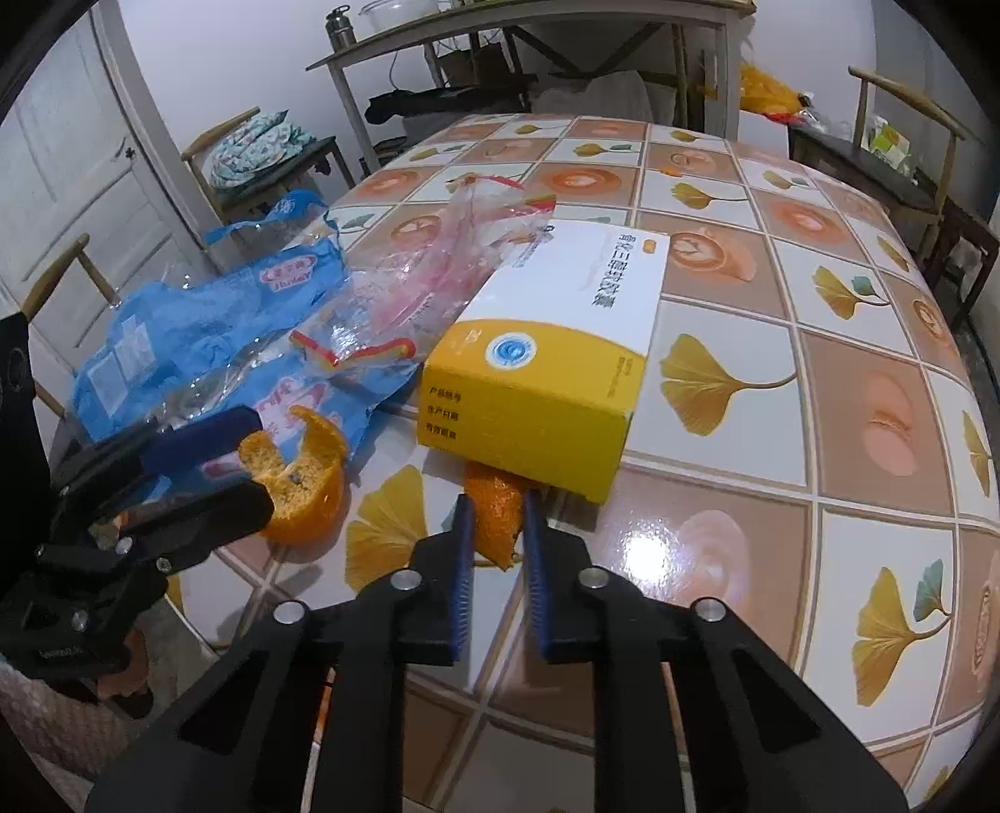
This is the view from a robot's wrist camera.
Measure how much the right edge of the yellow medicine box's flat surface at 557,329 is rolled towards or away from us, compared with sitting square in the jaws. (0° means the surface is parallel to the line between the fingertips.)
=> Towards by 9 degrees
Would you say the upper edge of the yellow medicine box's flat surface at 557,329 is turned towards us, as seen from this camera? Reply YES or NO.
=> NO
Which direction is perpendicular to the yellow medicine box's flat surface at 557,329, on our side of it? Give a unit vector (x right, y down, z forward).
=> x=-0.14, y=-0.58, z=-0.80
